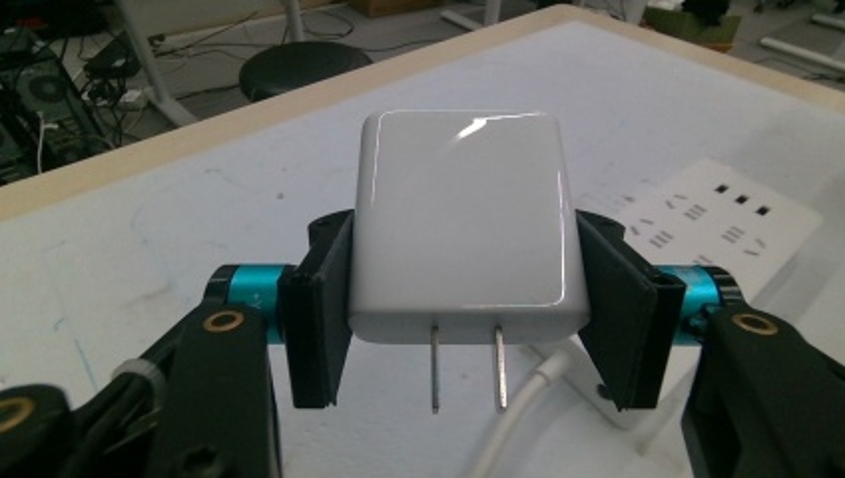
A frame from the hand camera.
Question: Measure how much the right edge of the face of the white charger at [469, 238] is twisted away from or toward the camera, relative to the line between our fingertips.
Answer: 0°

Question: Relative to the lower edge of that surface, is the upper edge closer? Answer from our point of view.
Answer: no

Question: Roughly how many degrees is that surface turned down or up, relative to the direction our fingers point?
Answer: up by 43°

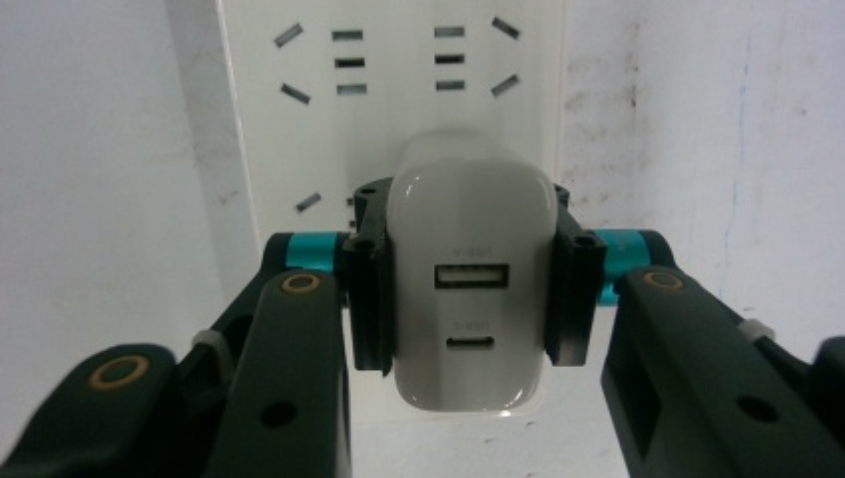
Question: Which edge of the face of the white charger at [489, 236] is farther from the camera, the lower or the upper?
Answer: the lower edge

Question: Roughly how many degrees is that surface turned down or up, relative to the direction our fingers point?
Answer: down by 3°

